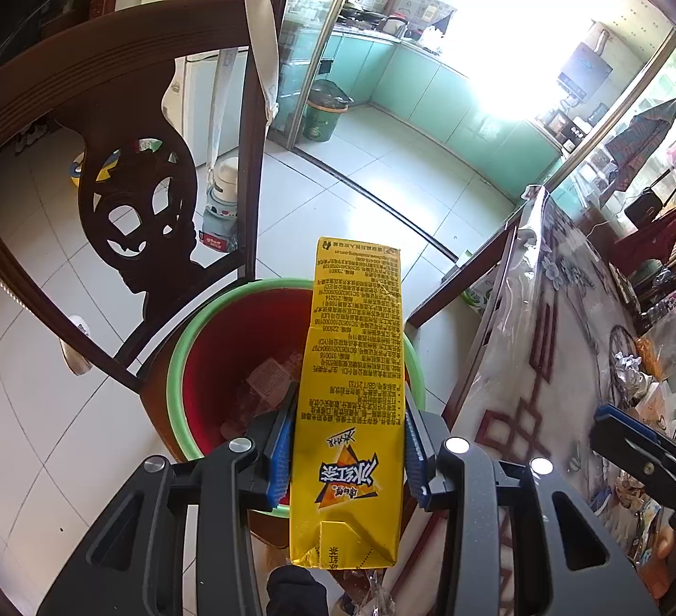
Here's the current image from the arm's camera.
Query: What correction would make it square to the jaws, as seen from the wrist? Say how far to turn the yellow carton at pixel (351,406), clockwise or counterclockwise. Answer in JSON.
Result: {"turn": "counterclockwise", "degrees": 4}
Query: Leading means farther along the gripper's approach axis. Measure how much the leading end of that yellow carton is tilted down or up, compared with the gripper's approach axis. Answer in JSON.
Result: {"direction": "up", "degrees": 50}
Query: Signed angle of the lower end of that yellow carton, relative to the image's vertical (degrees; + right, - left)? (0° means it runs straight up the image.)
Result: -3
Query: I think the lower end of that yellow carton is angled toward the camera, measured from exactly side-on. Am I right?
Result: Yes.
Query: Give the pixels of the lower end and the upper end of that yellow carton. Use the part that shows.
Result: (342,569) and (358,238)
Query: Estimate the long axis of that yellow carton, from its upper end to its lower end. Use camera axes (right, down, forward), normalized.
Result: x=-0.06, y=0.89, z=-0.45
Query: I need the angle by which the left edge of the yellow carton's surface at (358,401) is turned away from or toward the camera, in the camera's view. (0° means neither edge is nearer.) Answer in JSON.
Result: {"direction": "toward", "degrees": 8}
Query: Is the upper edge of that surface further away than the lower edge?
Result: Yes.
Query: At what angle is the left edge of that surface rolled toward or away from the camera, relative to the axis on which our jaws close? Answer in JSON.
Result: {"direction": "toward", "degrees": 5}
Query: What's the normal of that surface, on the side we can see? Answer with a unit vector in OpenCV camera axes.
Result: x=0.07, y=-0.45, z=-0.89
